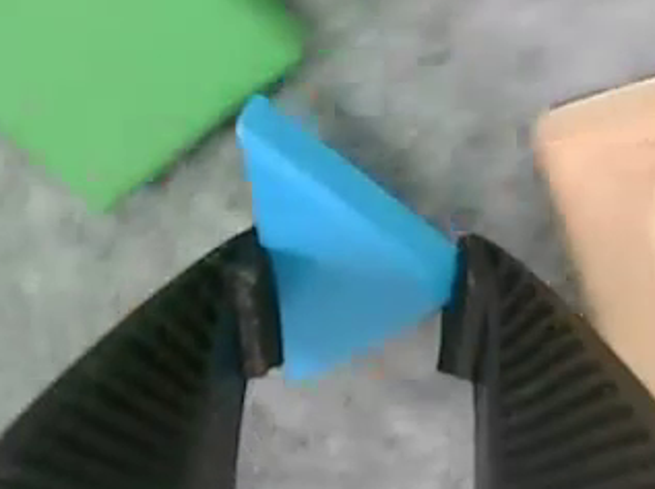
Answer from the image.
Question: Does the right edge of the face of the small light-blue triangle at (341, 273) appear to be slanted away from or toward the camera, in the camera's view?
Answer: Toward.

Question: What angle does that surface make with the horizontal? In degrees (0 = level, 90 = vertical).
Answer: 12 deg.

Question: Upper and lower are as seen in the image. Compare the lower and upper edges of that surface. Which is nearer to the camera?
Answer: Upper.

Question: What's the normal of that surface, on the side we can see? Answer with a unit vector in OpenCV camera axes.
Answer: x=-0.17, y=0.74, z=-0.66

